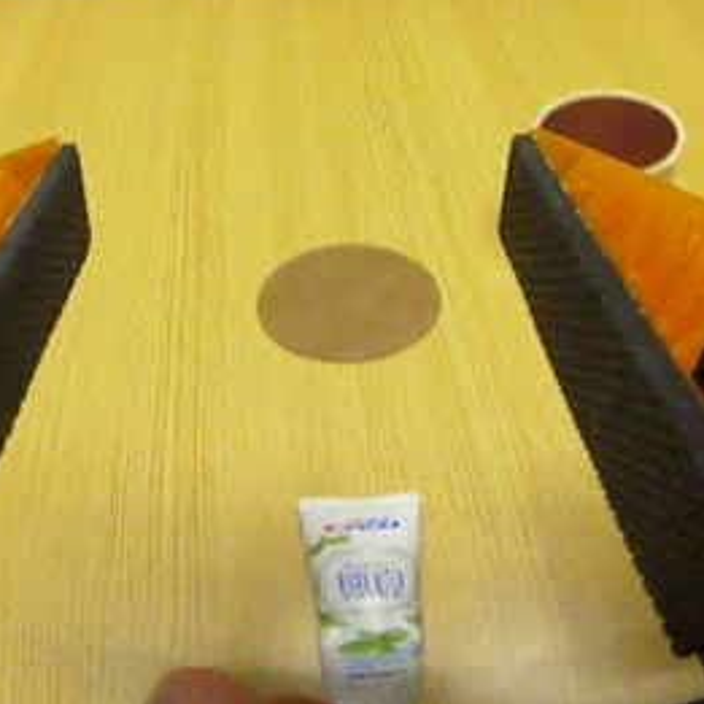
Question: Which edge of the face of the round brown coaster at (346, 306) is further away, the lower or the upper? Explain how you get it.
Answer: Normal (right, down, forward): (-0.01, -0.52, -0.86)
Result: the upper edge

